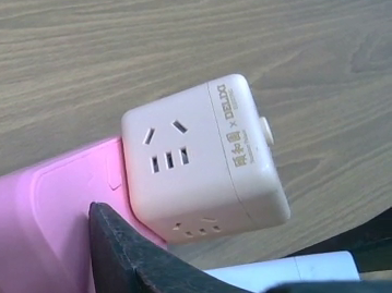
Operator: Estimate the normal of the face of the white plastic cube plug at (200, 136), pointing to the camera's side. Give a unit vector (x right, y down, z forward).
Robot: x=-0.21, y=-0.41, z=-0.89
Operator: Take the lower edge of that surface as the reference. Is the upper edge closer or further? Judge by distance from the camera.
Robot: further
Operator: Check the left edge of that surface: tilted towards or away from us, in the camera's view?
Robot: away
